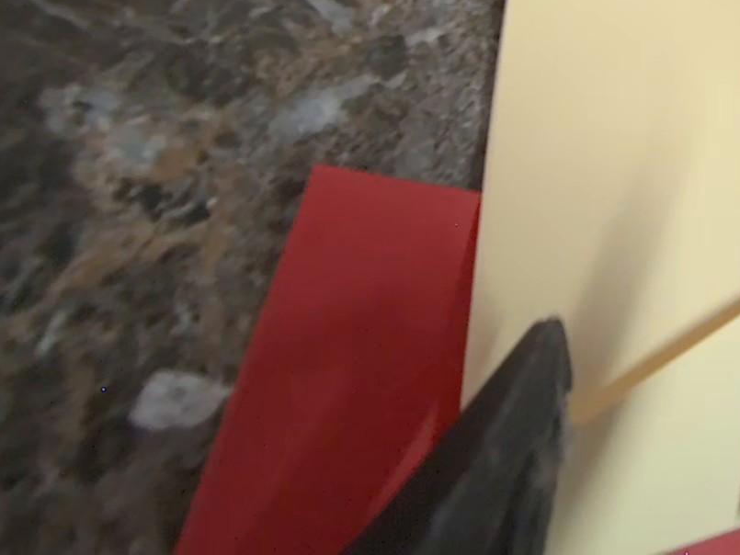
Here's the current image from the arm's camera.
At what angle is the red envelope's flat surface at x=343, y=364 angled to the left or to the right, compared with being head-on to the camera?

to the right by 2°

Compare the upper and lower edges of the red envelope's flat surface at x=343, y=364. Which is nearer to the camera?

the upper edge

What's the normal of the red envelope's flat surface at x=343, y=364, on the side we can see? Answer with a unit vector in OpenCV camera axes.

x=0.05, y=0.09, z=-0.99

